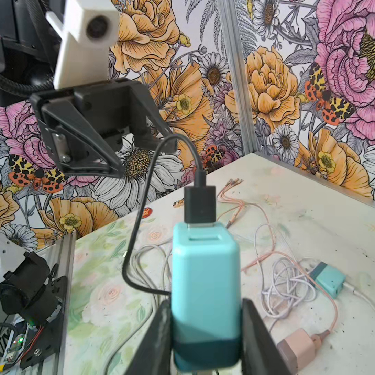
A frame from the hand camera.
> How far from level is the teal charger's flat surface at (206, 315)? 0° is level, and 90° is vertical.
61 degrees
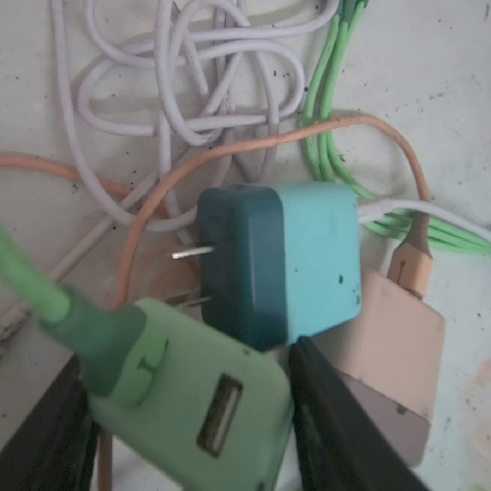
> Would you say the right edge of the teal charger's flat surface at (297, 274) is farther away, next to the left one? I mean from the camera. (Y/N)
Y
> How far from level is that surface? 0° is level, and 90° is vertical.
13 degrees
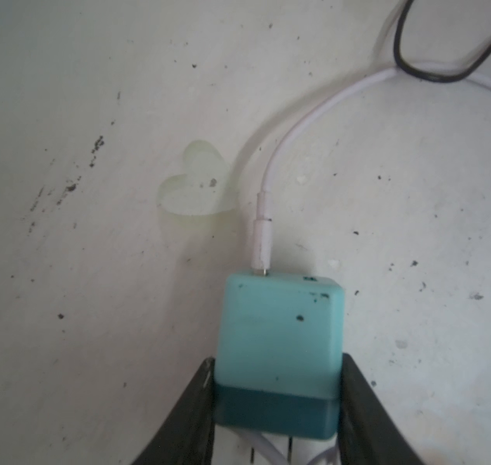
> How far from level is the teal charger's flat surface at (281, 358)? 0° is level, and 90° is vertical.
6 degrees
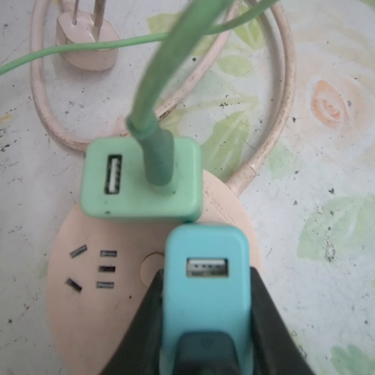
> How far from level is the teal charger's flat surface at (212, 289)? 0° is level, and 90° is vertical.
5 degrees
